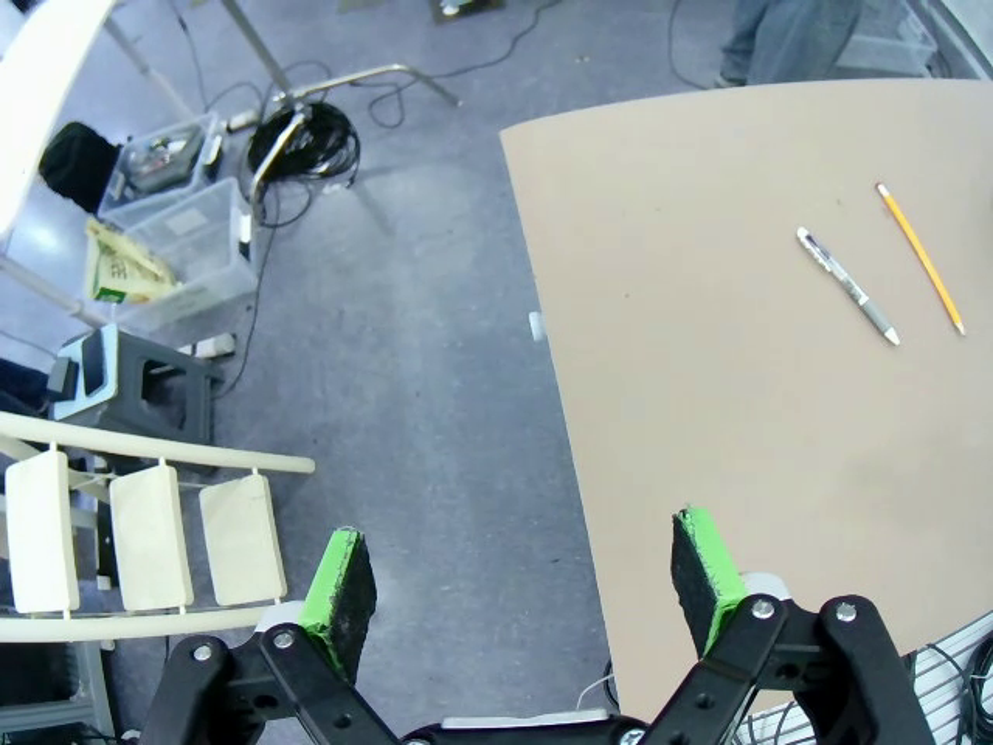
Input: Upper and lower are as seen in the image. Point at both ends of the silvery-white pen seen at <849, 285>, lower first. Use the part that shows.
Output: <898, 344> and <797, 229>
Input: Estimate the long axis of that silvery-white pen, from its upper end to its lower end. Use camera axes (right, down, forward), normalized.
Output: x=0.53, y=0.76, z=-0.38
